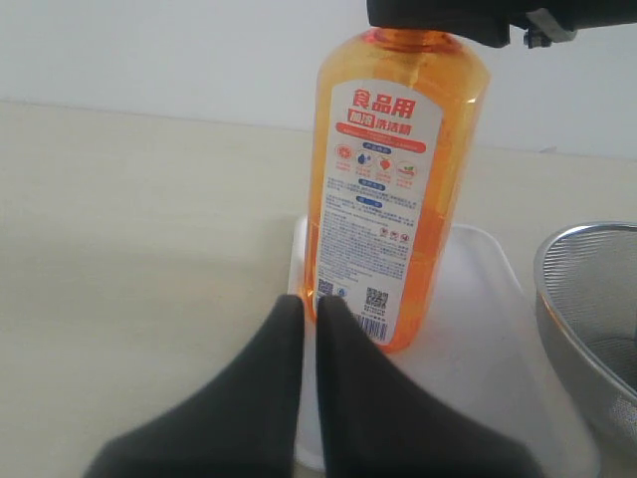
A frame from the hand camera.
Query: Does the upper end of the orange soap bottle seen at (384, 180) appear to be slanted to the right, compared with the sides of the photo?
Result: yes
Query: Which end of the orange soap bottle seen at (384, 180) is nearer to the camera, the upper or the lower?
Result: the upper end
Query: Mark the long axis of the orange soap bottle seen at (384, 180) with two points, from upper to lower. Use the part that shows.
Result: (411, 1) and (360, 346)
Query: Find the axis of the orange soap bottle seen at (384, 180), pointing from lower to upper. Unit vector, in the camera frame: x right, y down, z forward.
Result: x=0.07, y=-0.85, z=-0.51
